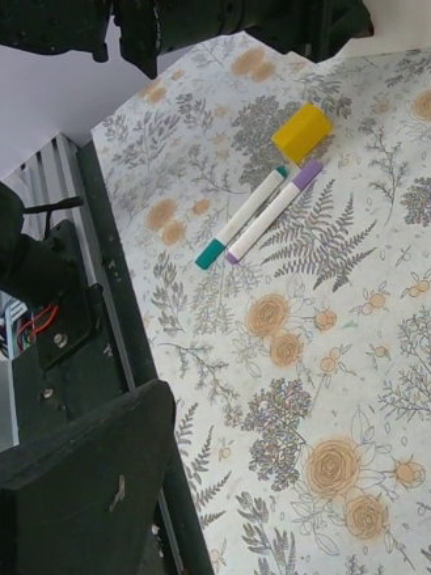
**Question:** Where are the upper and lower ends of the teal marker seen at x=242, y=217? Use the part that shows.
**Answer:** x=285, y=167 and x=199, y=266

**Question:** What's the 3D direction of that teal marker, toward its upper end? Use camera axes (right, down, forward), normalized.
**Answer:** (0.65, -0.76, -0.02)

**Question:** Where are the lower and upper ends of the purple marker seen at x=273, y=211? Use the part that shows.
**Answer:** x=228, y=260 and x=319, y=161

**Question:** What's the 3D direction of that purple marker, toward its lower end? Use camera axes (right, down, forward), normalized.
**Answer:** (-0.67, 0.74, 0.08)

